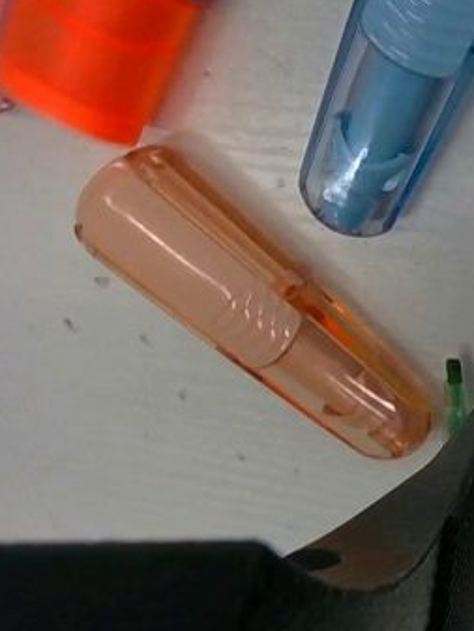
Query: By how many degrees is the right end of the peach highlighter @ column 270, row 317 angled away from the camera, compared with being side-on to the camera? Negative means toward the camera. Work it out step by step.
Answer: Ends: right column 420, row 446; left column 100, row 169
Axis, left to right (right, down, forward): (0.74, 0.68, 0.01)
Result: 2
